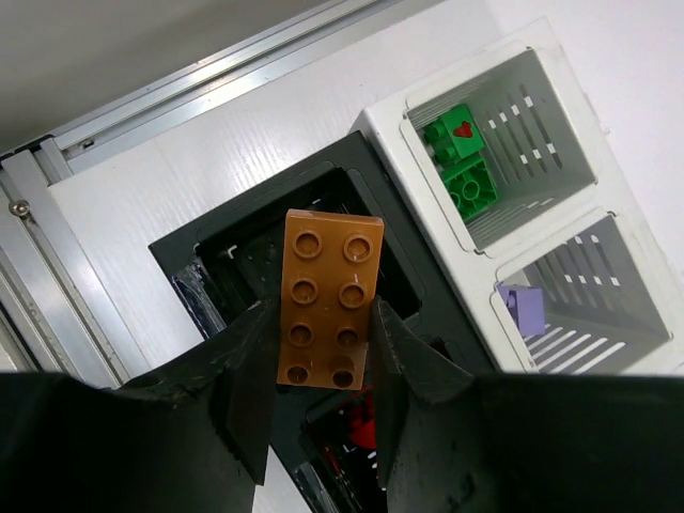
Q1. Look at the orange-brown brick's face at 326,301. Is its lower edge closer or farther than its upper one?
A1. Farther.

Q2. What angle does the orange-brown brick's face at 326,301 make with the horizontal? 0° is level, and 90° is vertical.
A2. 17 deg.

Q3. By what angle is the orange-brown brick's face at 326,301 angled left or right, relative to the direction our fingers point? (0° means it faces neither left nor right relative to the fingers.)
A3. Right by 2 deg.

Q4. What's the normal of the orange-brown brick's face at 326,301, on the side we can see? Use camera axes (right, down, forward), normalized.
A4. x=0.02, y=0.26, z=-0.97

